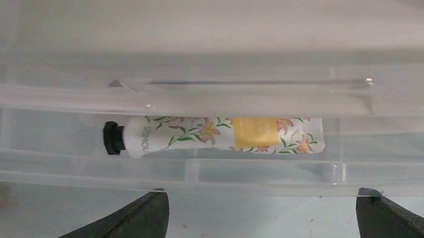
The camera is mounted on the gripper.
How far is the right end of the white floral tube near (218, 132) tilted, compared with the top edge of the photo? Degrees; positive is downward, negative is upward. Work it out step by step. Ends: right (324, 133); left (103, 132)
Result: 0
